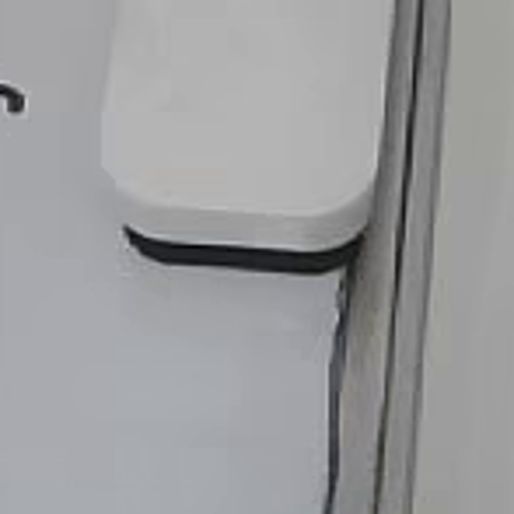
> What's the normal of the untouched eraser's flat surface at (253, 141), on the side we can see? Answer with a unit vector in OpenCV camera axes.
[-0.04, -0.65, -0.76]
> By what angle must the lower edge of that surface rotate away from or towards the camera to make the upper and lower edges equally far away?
Turn it 44 deg away from the camera.
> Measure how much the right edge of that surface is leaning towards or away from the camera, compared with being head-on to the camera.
3 deg towards the camera.
